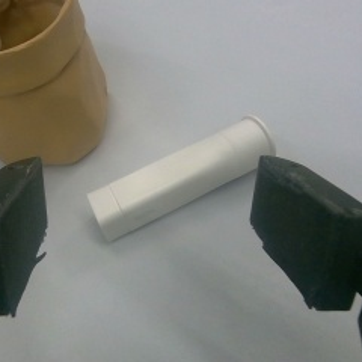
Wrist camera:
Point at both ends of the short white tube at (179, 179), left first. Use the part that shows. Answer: (95, 220) and (270, 135)
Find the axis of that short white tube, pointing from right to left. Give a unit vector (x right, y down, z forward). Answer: x=-0.88, y=0.43, z=-0.22
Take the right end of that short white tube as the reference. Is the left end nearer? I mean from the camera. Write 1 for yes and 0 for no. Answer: 1
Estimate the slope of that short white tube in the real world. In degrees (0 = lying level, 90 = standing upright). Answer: 2°
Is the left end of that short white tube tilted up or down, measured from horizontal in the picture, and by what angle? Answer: Down by 26°
